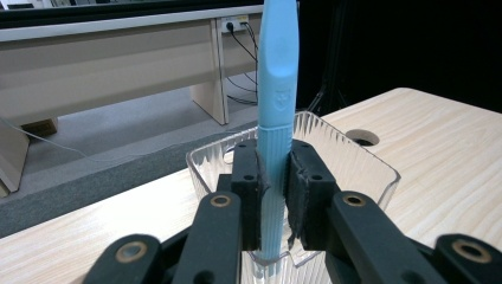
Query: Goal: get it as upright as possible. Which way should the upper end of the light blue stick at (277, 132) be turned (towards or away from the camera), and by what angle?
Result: turn it 10° towards the camera
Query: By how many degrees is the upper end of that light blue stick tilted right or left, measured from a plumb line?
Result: 0°
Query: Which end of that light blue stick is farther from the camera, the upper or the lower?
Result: lower
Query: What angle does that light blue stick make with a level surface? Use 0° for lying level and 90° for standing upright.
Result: 80°
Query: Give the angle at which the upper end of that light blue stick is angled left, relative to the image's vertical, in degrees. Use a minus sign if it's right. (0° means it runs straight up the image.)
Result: -2
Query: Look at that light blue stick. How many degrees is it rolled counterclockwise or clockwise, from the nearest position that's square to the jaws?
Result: 0°
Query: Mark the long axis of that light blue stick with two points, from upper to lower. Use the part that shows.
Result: (282, 0) and (271, 259)
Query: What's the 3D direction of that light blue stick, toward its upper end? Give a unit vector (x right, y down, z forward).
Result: (0.00, -0.92, -0.38)
